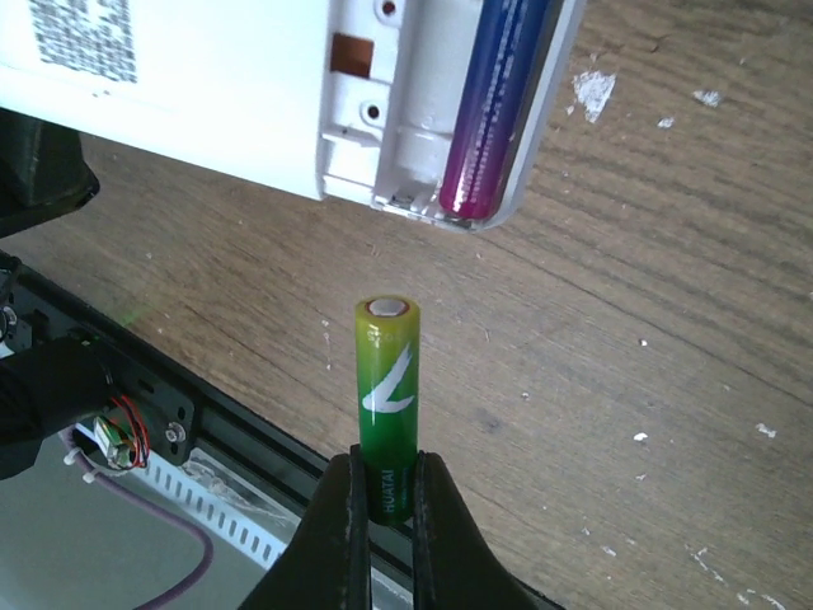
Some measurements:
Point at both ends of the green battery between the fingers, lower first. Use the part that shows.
(x=390, y=524) and (x=388, y=295)
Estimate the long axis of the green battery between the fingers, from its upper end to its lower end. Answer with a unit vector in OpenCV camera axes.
(-0.01, 0.90, 0.43)
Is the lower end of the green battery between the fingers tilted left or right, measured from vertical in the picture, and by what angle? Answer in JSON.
{"direction": "none", "degrees": 0}
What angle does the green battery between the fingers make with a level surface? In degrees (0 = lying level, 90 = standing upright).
7°
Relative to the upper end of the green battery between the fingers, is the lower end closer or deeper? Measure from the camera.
deeper
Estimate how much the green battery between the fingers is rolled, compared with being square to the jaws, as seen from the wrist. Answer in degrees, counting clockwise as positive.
1
